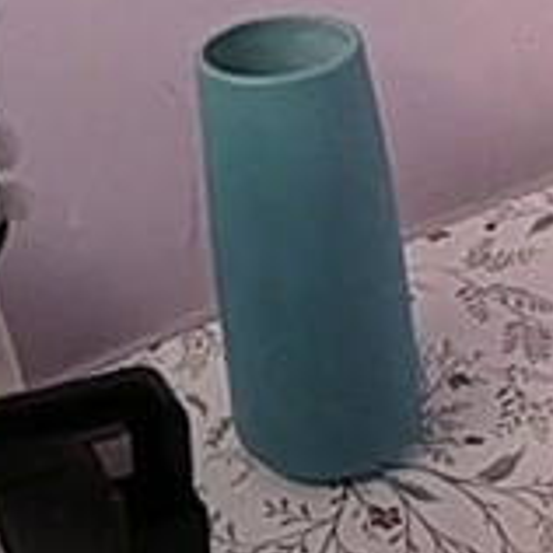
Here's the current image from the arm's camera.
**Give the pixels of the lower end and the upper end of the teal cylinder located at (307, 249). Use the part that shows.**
(334, 481) and (272, 17)

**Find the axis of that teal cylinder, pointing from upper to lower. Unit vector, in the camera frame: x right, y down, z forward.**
x=0.12, y=0.85, z=0.51

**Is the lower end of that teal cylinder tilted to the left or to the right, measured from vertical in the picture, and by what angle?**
8° right

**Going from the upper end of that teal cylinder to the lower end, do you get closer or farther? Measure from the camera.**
farther

